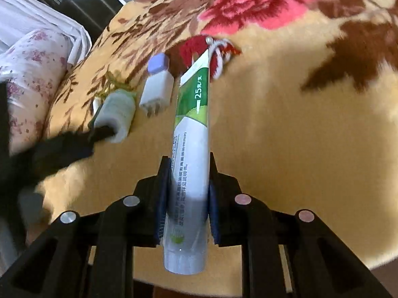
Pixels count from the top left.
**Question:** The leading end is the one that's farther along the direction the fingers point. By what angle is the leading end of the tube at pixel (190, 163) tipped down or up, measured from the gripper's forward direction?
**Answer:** Up by 47 degrees.

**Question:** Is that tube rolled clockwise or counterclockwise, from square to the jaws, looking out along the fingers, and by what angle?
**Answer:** Clockwise by 5 degrees.

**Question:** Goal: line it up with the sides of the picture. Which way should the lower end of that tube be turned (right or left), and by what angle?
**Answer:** Turn it right by 4 degrees.

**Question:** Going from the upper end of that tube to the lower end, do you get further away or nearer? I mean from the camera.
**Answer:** Nearer.

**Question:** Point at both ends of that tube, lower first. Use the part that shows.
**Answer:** (182, 274) and (197, 50)

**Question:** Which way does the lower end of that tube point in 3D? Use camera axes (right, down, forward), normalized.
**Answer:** (-0.05, 0.95, -0.30)

